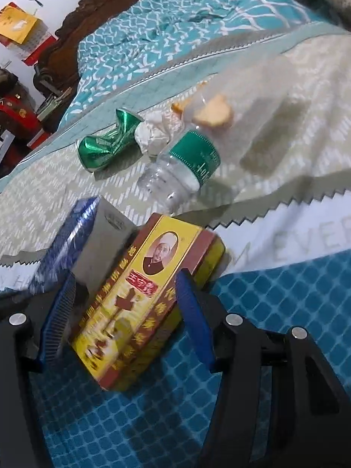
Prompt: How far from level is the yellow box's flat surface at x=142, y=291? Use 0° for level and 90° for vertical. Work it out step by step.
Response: Normal (right, down, forward): x=-0.40, y=-0.47, z=-0.78
Up: x=-0.42, y=-0.48, z=-0.77
Result: 1°

